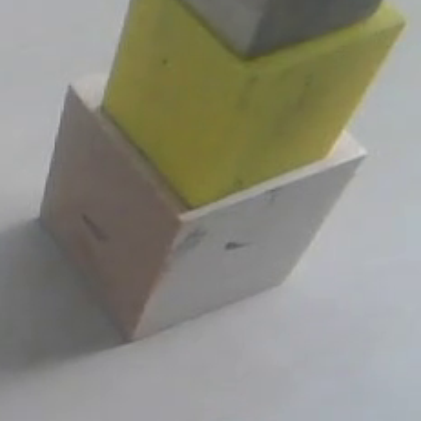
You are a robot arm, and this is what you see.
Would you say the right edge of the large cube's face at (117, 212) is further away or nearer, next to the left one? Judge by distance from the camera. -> nearer
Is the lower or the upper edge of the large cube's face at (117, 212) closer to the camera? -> the upper edge
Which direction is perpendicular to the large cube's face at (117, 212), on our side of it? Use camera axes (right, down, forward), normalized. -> [-0.77, 0.30, -0.57]
